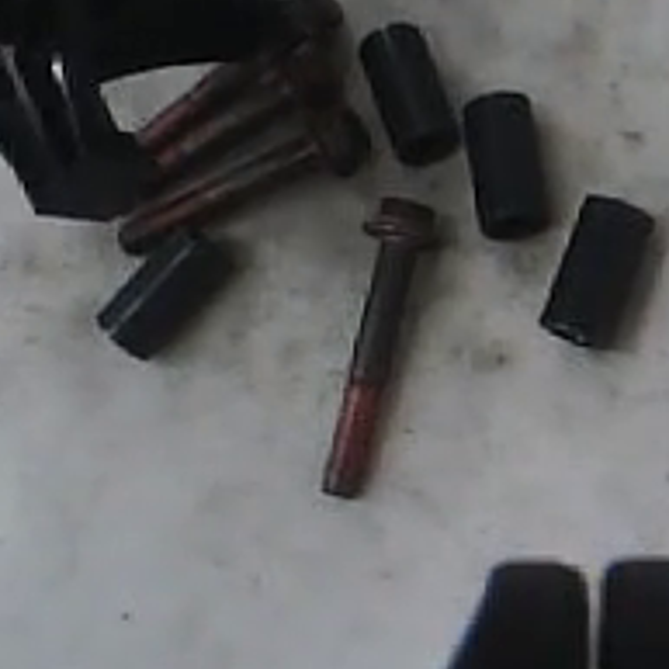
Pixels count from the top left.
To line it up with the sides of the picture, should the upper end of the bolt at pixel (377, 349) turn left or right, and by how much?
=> turn it 13 degrees left
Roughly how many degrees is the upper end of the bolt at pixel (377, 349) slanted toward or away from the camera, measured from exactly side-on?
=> 5 degrees away
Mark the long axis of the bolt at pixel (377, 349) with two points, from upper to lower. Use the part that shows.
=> (412, 202) and (341, 498)
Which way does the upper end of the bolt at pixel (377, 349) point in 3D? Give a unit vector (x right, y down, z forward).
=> x=0.23, y=-0.97, z=0.08
